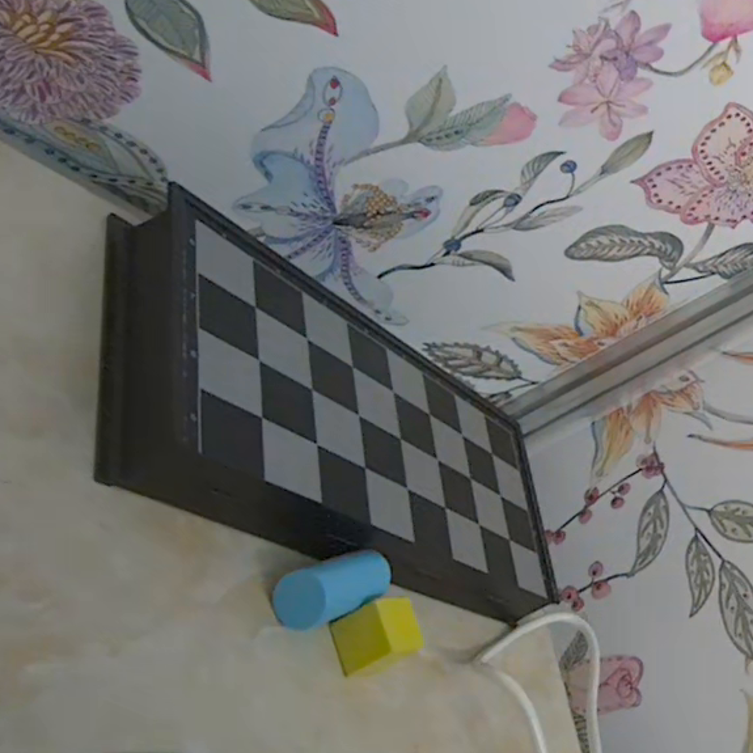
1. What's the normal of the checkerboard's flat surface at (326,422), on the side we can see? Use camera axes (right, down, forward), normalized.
x=0.78, y=-0.45, z=-0.45
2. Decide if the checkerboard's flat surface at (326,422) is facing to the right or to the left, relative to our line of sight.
to the right
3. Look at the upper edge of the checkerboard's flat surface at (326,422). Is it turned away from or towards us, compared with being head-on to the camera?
away from us
